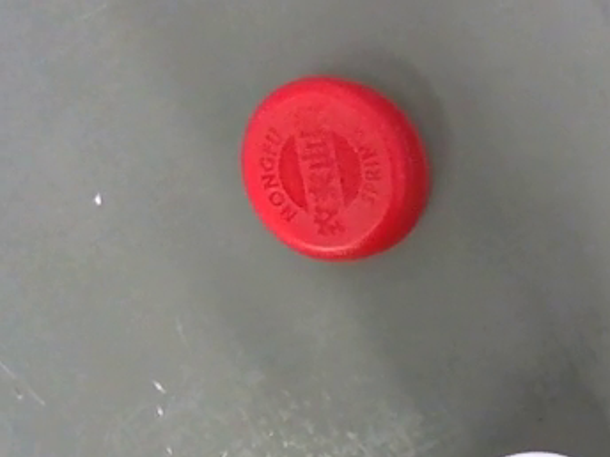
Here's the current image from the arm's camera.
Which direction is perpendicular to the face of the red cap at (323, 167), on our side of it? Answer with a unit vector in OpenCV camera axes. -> x=-0.41, y=0.04, z=-0.91
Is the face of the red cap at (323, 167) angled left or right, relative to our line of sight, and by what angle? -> 22° left.
